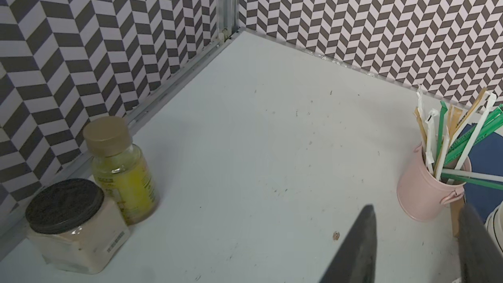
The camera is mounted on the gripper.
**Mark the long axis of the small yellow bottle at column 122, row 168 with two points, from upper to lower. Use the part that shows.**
column 98, row 118 and column 146, row 218

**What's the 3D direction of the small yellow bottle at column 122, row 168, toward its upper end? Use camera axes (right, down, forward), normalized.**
x=-0.08, y=-0.63, z=-0.77

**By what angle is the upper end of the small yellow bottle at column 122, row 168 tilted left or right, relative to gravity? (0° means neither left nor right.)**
left by 3°

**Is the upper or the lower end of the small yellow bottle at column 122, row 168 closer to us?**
upper

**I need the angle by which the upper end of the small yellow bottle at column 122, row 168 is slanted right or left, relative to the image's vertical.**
left by 26°

